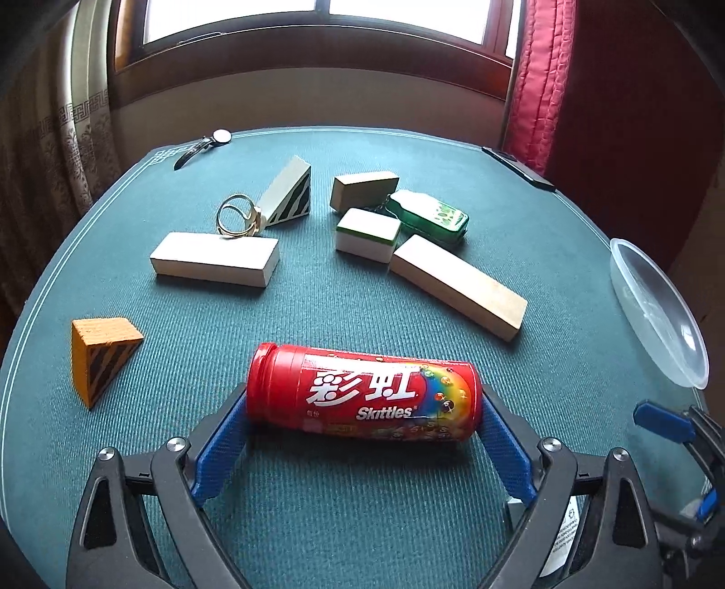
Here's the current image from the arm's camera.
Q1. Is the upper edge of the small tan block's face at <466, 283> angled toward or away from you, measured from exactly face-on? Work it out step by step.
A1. Normal (right, down, forward): x=0.11, y=-0.65, z=-0.75
Result: Away from me.

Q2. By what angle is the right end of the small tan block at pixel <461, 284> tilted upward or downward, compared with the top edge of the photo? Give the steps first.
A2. Ends: right <521, 325>; left <398, 246>
Result: Downward by 33°.

